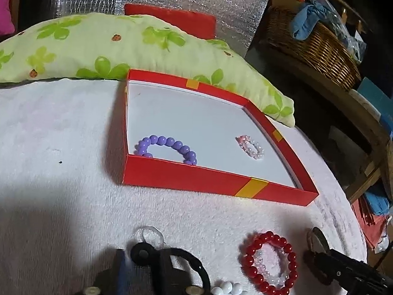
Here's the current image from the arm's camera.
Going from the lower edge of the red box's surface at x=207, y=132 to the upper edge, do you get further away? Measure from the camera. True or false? true
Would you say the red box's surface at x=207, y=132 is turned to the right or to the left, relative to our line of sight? right
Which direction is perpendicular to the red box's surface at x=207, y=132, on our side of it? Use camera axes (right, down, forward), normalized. (0.37, -0.76, -0.54)
